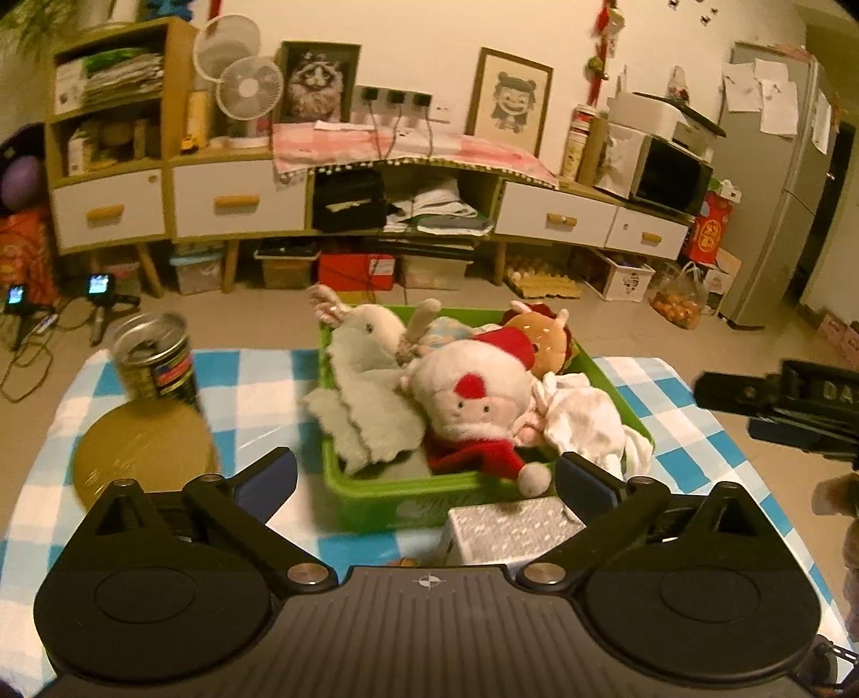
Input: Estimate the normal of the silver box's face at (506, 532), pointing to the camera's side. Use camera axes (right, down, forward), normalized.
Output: x=0.15, y=-0.84, z=-0.52
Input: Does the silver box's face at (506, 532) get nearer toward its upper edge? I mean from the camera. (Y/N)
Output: N
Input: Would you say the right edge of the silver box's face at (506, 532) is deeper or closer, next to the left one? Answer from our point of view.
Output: deeper
